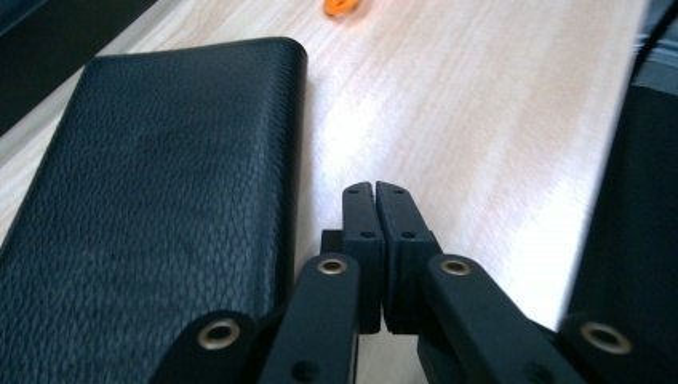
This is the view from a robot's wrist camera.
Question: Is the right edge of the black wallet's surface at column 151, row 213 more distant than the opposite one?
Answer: no

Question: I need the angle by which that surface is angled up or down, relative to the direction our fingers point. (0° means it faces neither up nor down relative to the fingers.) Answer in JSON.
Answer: {"direction": "up", "degrees": 45}

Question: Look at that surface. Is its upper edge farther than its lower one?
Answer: yes

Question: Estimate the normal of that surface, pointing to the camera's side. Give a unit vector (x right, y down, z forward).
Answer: [-0.08, -0.44, -0.89]

